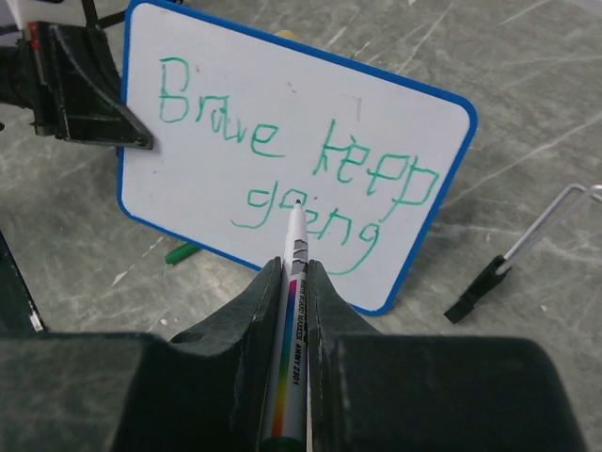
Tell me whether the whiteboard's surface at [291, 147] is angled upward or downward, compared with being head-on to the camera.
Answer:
down
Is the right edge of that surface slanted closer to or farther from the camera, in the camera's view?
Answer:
closer
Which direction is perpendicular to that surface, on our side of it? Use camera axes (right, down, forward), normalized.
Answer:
(-0.28, 0.41, -0.87)
